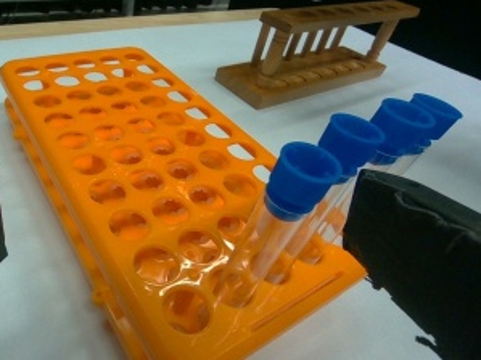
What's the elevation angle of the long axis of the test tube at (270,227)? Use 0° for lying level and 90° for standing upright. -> 84°
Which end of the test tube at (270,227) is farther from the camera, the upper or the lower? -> lower
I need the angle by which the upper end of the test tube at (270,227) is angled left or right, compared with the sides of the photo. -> right by 31°
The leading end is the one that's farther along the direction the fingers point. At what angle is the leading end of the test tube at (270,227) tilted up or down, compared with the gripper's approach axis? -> down by 61°
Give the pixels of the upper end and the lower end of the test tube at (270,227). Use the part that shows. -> (318,147) and (223,305)
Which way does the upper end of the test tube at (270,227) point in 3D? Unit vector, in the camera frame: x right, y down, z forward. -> [0.27, -0.67, -0.70]
